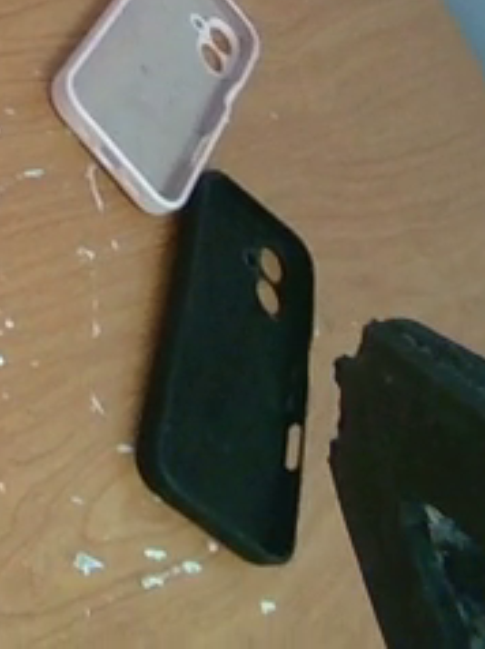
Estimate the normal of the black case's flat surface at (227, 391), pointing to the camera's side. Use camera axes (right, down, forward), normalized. [0.80, -0.23, -0.55]
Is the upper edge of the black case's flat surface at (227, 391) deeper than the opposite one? yes
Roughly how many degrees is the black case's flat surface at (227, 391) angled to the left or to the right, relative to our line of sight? to the right by 54 deg
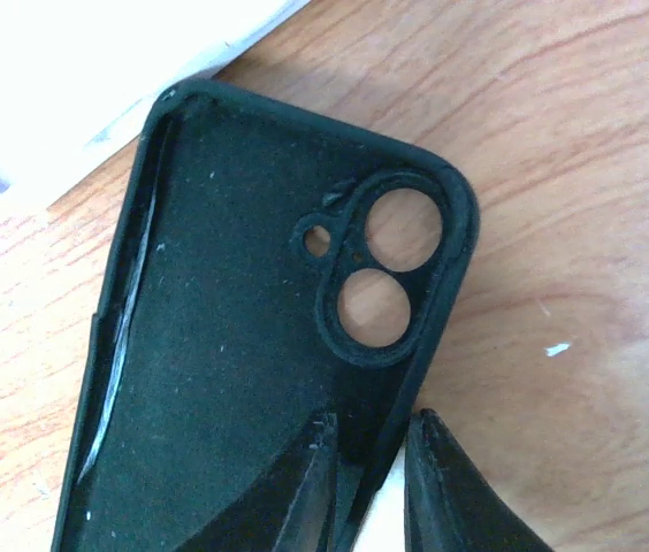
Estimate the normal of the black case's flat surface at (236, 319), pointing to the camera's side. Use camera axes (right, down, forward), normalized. [-0.38, 0.09, -0.92]
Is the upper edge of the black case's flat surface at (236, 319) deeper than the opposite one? no
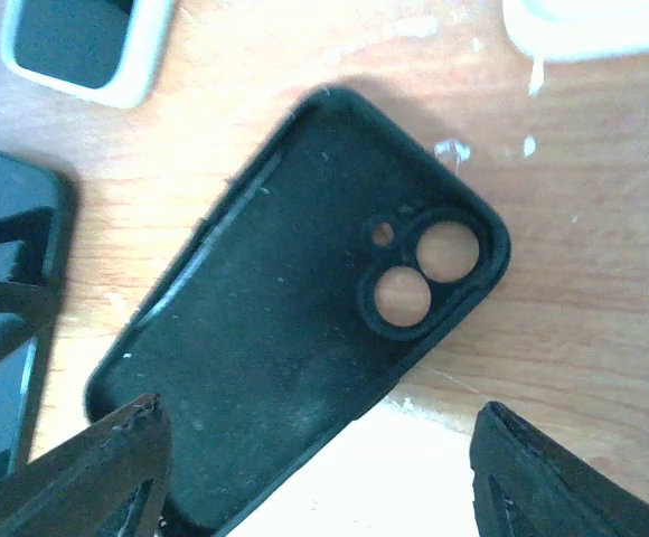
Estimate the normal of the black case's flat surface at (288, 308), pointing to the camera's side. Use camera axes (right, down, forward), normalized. [-0.37, 0.02, -0.93]
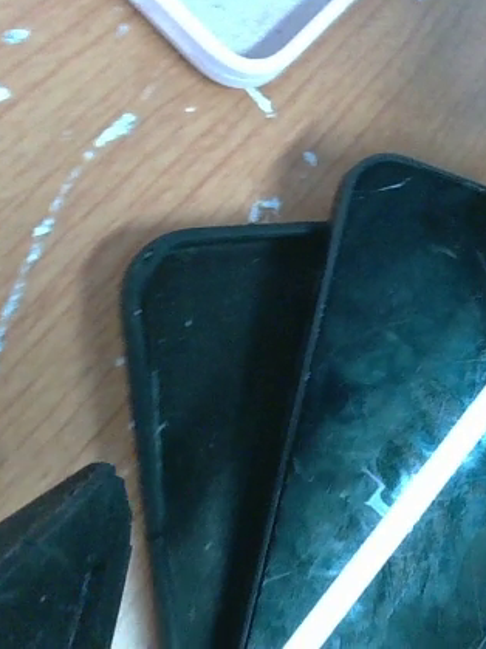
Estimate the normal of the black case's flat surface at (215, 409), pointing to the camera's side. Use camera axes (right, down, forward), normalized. [0.33, -0.04, -0.94]
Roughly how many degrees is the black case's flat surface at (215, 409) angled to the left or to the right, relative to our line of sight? to the right by 17 deg
